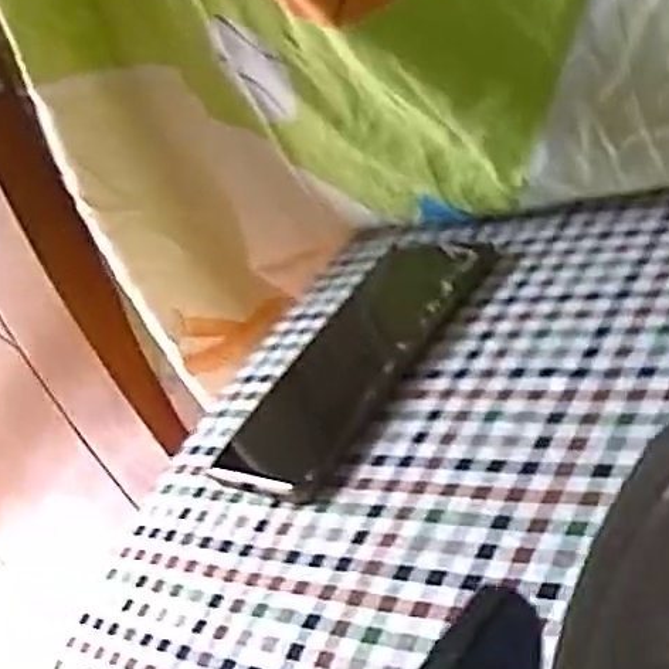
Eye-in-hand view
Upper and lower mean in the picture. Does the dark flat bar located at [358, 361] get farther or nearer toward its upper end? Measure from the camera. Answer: farther
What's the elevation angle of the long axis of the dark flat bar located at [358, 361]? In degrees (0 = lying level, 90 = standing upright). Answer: 2°
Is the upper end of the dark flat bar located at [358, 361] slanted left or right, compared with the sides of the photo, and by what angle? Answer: 39° right
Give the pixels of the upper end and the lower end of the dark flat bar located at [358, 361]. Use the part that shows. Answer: [477, 222] and [249, 506]
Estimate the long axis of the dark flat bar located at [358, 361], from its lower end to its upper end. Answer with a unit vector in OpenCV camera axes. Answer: (0.60, -0.65, 0.47)
